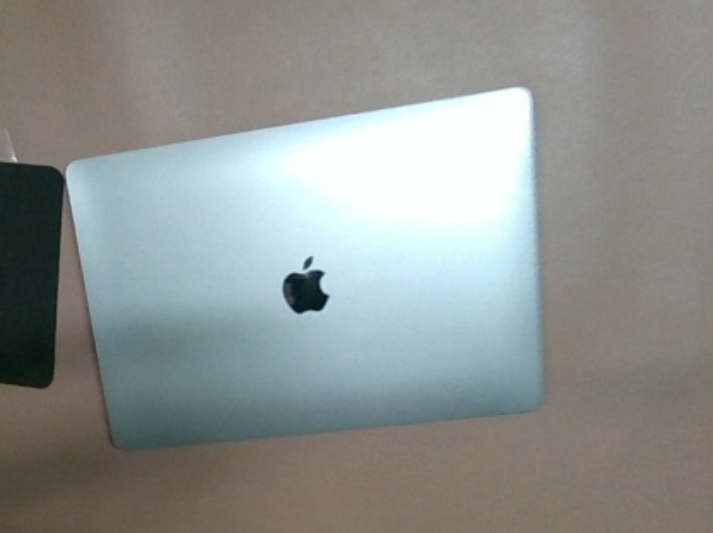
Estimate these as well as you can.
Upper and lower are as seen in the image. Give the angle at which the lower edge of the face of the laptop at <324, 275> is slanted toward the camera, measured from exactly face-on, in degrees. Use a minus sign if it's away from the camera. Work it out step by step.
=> Normal (right, down, forward): [0.13, 0.07, -0.99]
Result: -5
